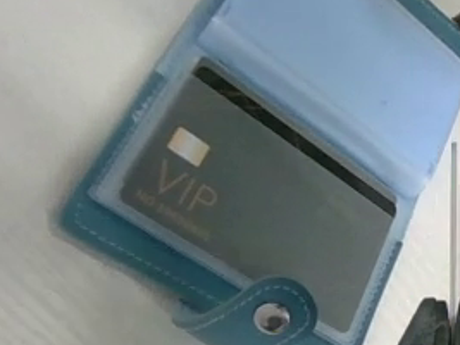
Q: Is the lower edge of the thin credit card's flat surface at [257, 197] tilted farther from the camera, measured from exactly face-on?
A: No.
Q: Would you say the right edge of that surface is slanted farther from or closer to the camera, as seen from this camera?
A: Farther from the camera.
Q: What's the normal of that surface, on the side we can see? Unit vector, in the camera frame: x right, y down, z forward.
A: (0.39, -0.25, -0.88)
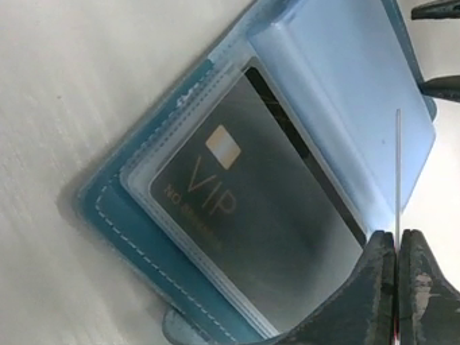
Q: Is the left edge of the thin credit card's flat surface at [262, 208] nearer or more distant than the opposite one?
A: Nearer.
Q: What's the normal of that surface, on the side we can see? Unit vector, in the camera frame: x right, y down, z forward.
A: (0.66, -0.03, -0.75)
